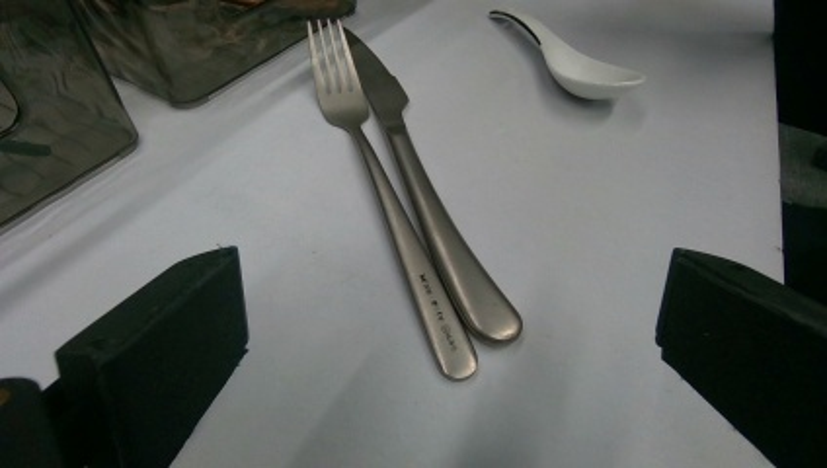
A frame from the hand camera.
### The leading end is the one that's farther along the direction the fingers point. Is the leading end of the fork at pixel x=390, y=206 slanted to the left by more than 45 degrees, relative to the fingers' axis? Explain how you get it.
Ends: upper x=309, y=22; lower x=466, y=377
Axis, lower to upper (right, down, forward): (-0.34, -0.75, 0.57)
Fingers: (0.00, -0.30, 0.95)
Result: no

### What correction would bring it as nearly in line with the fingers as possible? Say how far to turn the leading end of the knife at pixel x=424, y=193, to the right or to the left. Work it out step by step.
Ends: upper x=353, y=26; lower x=492, y=349
Axis, lower to upper (right, down, forward): (-0.28, -0.75, 0.59)
Fingers: (0.00, -0.30, 0.95)
Result: turn it right by 20 degrees

